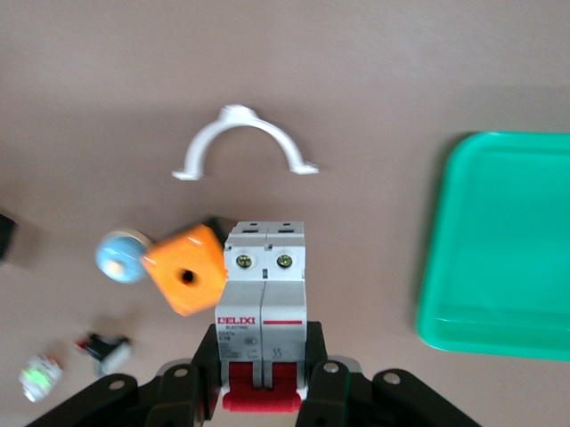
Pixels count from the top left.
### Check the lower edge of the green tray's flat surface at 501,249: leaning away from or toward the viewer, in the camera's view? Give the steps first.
Normal (right, down, forward): [-0.10, 0.35, -0.93]
Result: Away.

